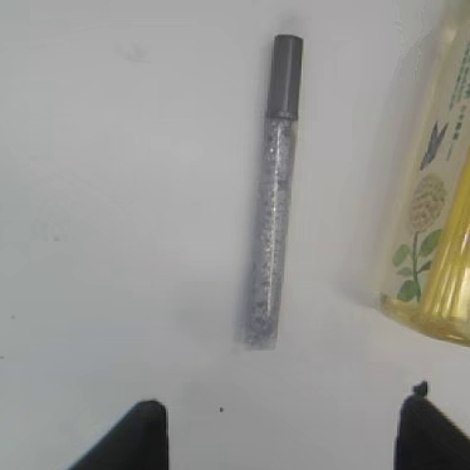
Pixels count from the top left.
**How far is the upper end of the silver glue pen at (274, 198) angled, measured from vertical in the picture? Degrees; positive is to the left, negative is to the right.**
-5

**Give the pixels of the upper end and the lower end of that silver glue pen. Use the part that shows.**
(289, 35) and (261, 349)

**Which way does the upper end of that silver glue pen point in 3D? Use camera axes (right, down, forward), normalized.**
x=0.09, y=-1.00, z=-0.04

